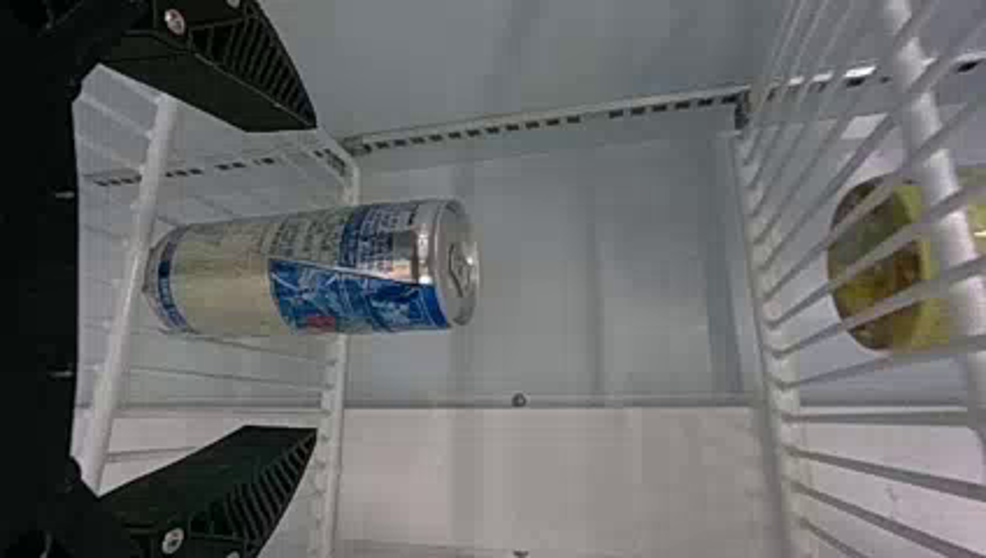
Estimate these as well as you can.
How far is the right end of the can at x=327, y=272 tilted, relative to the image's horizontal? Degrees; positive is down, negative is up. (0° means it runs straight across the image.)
-3
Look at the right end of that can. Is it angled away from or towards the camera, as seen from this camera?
towards
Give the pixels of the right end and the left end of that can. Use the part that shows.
x=478, y=264 and x=144, y=281
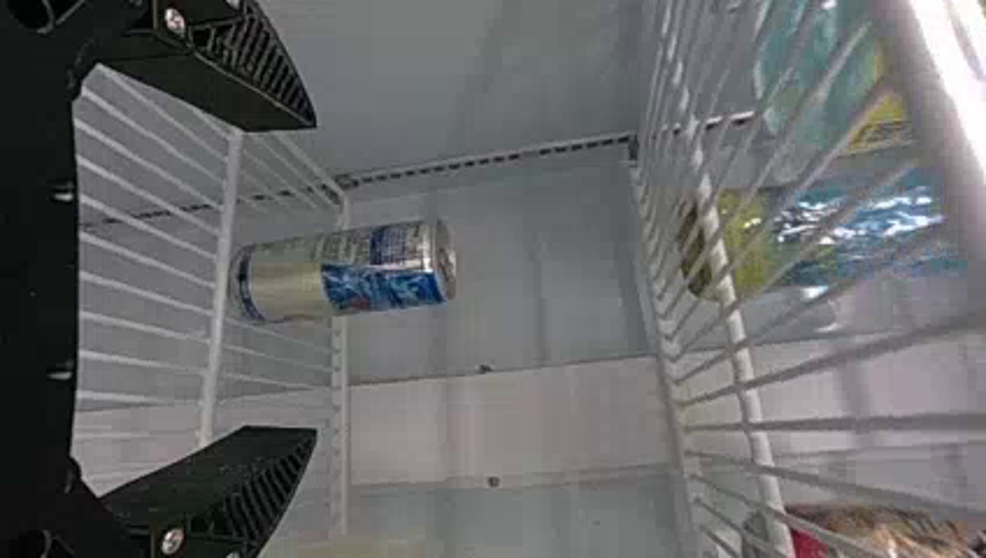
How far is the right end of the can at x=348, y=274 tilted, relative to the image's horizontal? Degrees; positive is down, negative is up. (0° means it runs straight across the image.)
-6
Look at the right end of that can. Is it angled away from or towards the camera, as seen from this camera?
towards
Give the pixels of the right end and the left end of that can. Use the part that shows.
x=455, y=263 and x=228, y=286
